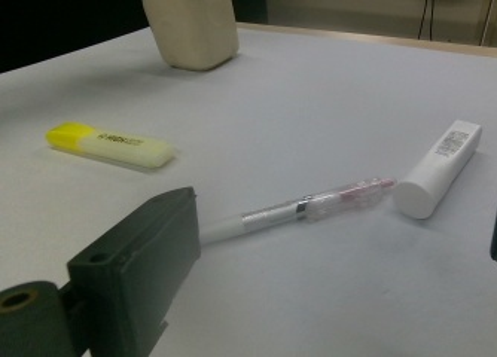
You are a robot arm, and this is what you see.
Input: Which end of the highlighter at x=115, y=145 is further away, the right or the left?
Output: Left.
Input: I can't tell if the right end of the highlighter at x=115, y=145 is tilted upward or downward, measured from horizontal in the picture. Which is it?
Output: Down.
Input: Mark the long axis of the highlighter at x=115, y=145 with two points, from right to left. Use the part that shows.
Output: x=172, y=158 and x=47, y=130
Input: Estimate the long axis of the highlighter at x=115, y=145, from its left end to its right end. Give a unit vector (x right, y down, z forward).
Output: x=0.86, y=0.19, z=-0.48
